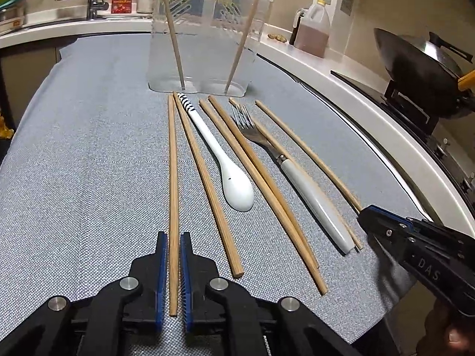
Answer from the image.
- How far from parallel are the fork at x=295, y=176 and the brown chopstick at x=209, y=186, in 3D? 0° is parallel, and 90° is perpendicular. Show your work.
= Ends: upper x=229, y=109; lower x=353, y=248
Axis, lower to upper (right, down, forward): x=-0.46, y=-0.64, z=0.62
Other ends: upper x=175, y=97; lower x=239, y=277
Other axis, lower to upper: x=-0.34, y=-0.68, z=0.65
Result: 8 degrees
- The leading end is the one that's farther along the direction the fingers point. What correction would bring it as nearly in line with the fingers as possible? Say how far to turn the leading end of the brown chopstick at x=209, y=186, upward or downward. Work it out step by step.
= Ends: upper x=175, y=97; lower x=239, y=277
Axis, lower to upper (right, down, forward): x=-0.34, y=-0.68, z=0.65
Fingers: x=-0.27, y=-0.25, z=0.93
Result: turn it 29 degrees down
